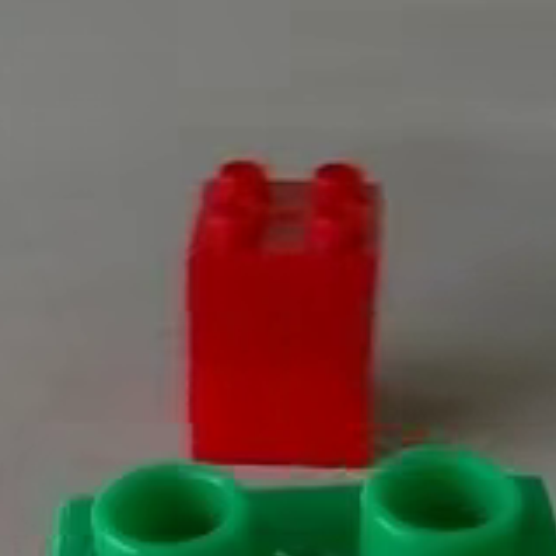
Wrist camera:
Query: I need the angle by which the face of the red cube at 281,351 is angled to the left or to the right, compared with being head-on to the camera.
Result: 2 deg to the left
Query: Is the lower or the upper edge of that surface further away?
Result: the lower edge
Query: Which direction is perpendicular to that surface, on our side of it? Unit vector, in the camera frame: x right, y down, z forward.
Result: (-0.03, 0.33, -0.94)
